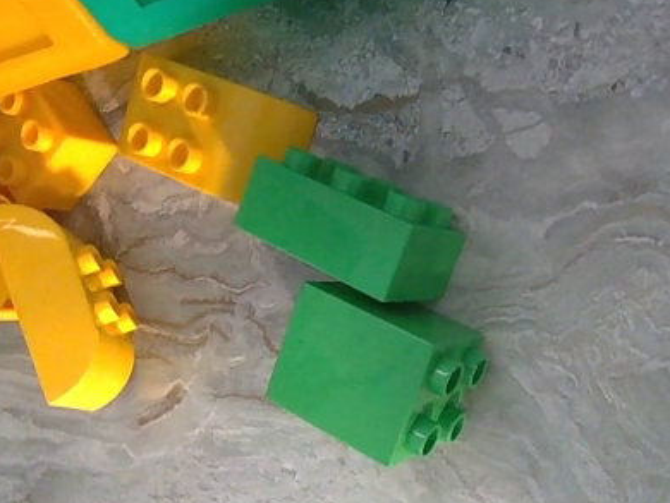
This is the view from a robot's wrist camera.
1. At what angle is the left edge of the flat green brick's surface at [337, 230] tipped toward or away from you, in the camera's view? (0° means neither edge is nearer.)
34 degrees away
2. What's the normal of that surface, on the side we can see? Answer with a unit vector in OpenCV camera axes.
[-0.56, -0.04, -0.83]
